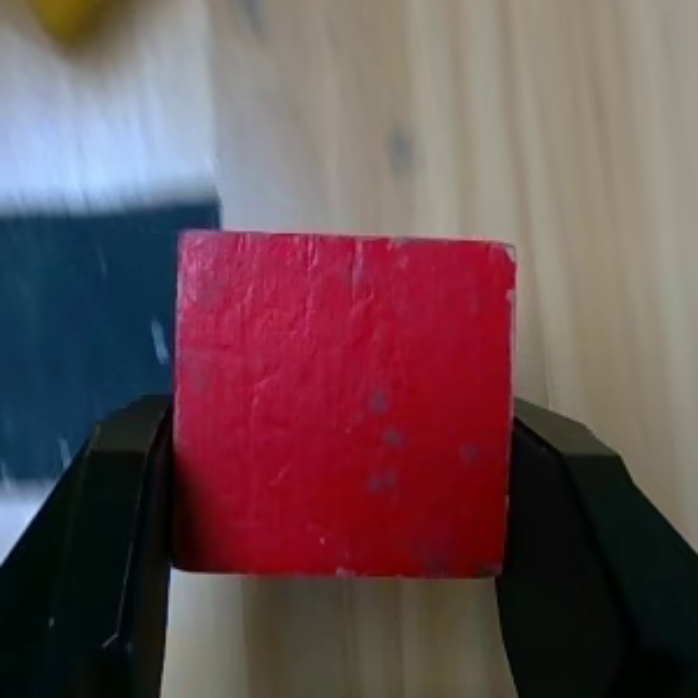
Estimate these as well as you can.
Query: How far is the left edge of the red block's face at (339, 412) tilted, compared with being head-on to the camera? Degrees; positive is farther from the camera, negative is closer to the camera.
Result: -6
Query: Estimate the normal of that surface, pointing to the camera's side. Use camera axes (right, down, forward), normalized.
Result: [0.11, -0.05, -0.99]
